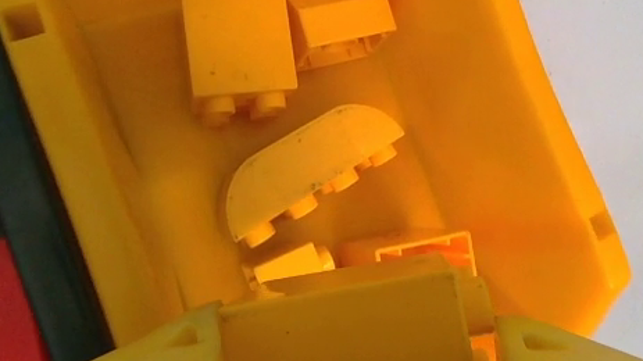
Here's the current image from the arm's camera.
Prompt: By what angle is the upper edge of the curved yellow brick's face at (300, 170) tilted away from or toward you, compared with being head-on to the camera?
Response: Away from me by 4 degrees.

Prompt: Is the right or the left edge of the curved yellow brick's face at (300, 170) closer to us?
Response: The left edge.

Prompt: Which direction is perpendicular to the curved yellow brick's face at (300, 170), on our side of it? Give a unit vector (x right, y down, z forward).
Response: x=0.26, y=-0.06, z=-0.97

